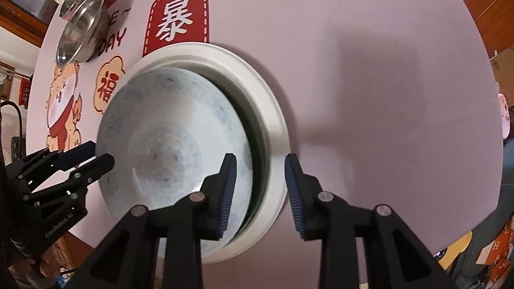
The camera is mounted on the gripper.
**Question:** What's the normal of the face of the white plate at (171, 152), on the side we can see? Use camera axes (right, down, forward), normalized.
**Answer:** [-0.18, 0.03, -0.98]

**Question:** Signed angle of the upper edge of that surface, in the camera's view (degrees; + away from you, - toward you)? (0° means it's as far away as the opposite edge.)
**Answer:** -4

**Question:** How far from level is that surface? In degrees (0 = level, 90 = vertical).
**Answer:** 2 degrees

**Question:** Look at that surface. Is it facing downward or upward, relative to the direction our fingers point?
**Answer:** upward

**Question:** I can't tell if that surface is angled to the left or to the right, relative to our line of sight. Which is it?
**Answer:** to the left

